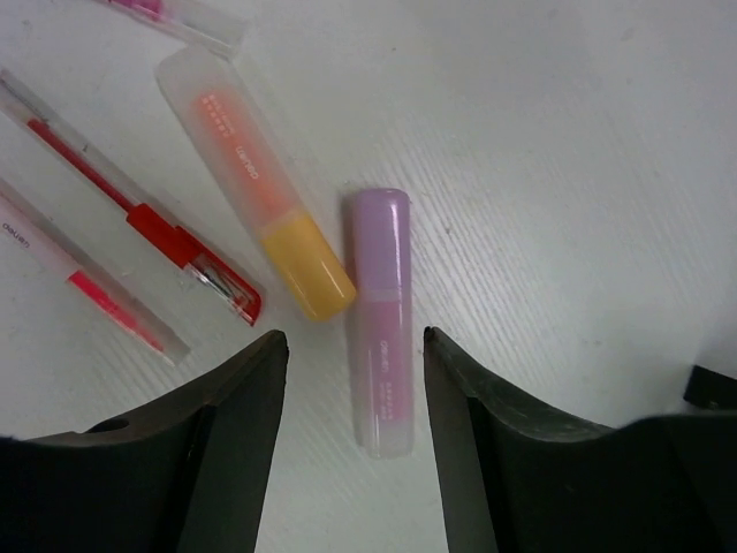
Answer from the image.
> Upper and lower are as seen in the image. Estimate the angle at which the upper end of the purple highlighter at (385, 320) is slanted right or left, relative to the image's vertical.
left by 2 deg
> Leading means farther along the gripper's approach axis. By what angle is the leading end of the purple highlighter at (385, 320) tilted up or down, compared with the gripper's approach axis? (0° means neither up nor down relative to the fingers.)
up by 57 deg
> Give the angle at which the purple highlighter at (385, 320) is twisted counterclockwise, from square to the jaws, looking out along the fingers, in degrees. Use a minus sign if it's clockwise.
2
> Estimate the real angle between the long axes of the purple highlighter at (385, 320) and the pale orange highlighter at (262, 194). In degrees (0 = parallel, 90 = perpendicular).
31 deg
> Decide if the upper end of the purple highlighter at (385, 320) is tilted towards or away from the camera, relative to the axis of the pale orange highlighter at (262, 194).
towards
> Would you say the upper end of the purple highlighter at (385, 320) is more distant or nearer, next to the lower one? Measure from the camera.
nearer
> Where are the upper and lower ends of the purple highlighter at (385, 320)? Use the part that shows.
(380, 189) and (389, 457)
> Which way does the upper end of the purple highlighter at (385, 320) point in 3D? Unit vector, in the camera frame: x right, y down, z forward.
[-0.04, -0.96, -0.29]
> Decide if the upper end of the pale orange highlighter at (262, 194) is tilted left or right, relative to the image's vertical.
left
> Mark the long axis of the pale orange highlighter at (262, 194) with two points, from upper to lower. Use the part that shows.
(175, 54) and (337, 313)
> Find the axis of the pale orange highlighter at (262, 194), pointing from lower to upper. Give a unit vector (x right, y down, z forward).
[-0.52, -0.85, -0.07]
